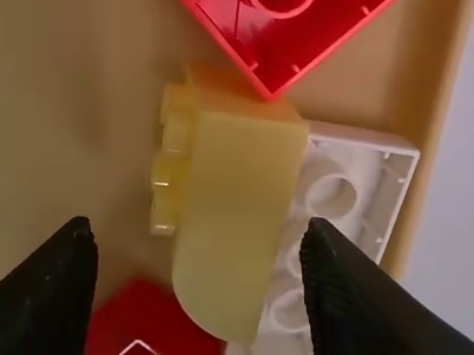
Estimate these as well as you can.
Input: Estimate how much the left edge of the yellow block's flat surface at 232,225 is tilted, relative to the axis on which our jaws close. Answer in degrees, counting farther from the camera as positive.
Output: -2
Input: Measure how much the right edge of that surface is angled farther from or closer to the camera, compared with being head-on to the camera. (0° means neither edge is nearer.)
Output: Farther from the camera by 8°.
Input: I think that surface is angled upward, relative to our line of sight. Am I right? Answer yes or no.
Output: No.
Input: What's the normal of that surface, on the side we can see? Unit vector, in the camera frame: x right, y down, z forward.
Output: x=0.12, y=0.48, z=-0.87
